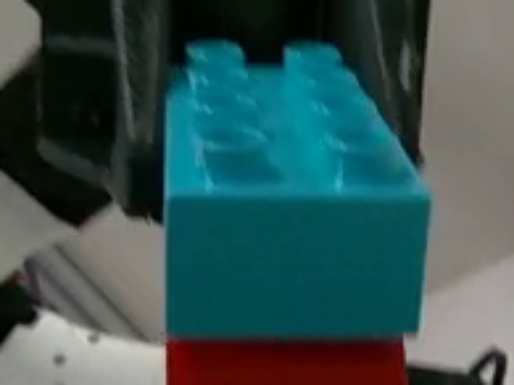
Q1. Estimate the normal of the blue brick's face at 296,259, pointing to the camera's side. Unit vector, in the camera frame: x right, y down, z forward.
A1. x=0.07, y=0.35, z=-0.93

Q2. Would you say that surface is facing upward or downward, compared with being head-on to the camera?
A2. down

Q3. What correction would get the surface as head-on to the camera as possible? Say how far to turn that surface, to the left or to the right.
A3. turn it 6 degrees left

